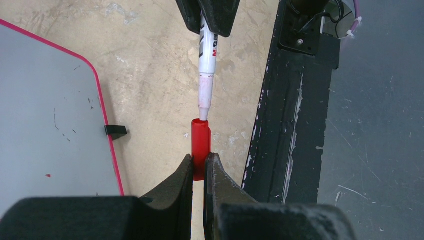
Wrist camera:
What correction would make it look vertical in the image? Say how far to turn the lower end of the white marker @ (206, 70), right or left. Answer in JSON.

{"turn": "right", "degrees": 3}

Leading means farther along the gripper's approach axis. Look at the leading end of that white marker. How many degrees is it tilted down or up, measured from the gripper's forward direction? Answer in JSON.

{"direction": "up", "degrees": 62}

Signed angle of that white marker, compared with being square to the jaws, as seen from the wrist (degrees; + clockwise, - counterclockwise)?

3

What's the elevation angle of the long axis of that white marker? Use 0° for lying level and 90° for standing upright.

35 degrees

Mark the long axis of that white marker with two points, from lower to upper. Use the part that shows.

(204, 120) and (209, 15)

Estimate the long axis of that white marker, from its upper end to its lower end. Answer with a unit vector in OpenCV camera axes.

[-0.06, 0.94, 0.33]

